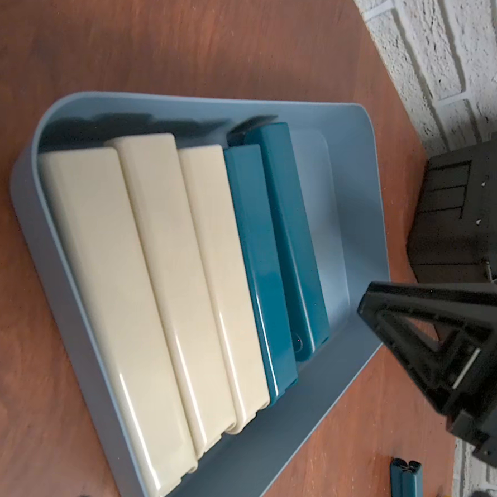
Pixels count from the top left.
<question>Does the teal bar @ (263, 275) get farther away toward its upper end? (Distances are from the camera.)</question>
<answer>no</answer>
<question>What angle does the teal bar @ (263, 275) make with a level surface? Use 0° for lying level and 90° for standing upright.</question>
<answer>0°</answer>
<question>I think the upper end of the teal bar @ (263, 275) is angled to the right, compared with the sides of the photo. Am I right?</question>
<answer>no</answer>
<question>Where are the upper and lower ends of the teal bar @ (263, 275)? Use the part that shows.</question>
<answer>(240, 145) and (286, 401)</answer>
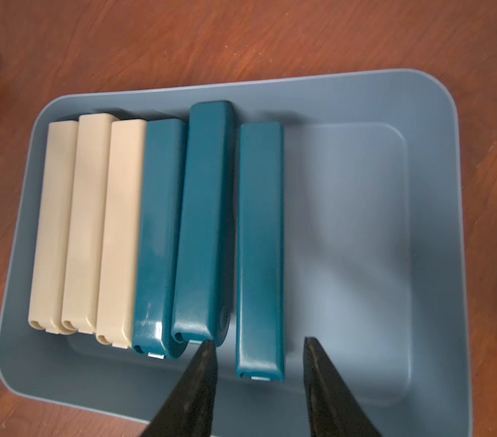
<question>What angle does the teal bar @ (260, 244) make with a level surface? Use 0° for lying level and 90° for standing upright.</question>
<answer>0°</answer>
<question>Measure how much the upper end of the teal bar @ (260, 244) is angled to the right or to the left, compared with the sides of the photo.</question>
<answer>0°</answer>
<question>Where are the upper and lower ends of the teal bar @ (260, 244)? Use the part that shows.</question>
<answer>(260, 121) and (260, 380)</answer>
